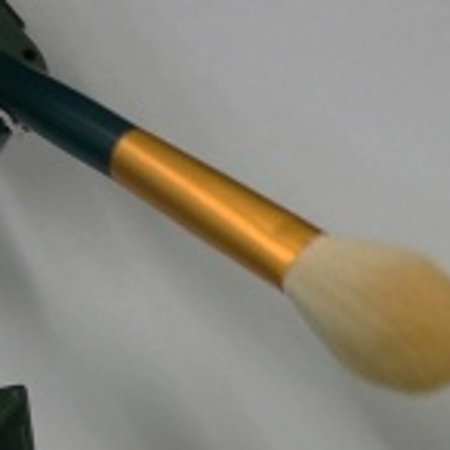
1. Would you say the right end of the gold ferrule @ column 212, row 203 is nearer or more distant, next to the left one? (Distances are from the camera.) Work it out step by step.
Ends: right column 302, row 259; left column 116, row 143
Axis, left to right (right, down, forward): x=0.78, y=0.48, z=-0.41
Result: Nearer.
